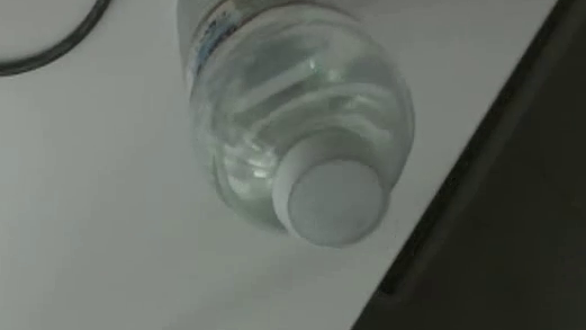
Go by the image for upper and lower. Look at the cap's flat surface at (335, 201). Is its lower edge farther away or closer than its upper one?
Farther away
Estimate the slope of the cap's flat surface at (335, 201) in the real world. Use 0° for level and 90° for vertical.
4 degrees
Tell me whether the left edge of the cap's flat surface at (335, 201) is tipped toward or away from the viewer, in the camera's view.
Toward
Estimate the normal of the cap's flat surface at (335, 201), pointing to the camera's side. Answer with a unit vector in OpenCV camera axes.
(0.15, 0.35, -0.92)
